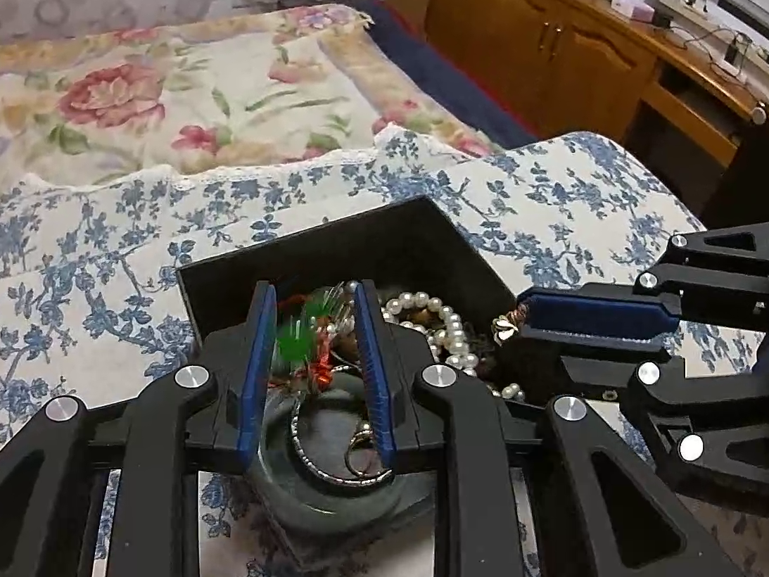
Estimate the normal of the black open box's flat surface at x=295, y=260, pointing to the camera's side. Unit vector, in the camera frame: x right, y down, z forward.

(0.53, 0.62, -0.57)

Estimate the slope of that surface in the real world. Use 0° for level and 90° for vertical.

78°.

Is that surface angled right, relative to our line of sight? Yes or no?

Yes.

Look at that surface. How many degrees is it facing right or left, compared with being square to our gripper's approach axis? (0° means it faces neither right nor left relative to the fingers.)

Right by 26°.

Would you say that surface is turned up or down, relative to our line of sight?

Down.

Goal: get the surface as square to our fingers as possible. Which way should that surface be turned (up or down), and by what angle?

Turn it up by 15°.

